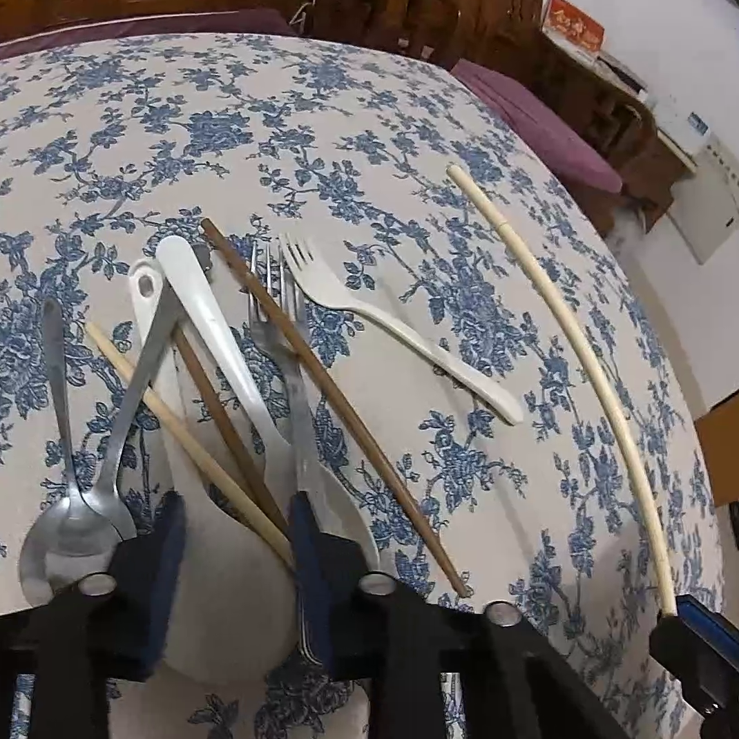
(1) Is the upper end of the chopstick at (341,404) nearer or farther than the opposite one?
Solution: Farther
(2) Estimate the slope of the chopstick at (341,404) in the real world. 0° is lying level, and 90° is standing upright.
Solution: 3 degrees
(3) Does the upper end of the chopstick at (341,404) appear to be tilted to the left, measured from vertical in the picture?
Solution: Yes
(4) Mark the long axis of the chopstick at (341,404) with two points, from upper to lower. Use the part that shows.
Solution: (202,220) and (465,597)
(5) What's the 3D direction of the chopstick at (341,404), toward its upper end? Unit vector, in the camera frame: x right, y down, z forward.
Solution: (-0.59, -0.79, 0.15)
